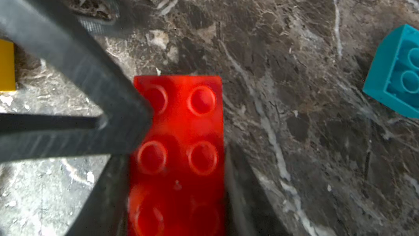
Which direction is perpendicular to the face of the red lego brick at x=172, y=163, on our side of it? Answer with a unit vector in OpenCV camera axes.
[0.16, -0.01, -0.99]
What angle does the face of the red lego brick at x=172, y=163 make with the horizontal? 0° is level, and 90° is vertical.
7 deg
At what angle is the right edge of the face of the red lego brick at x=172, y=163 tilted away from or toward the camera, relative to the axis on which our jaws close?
away by 2 deg
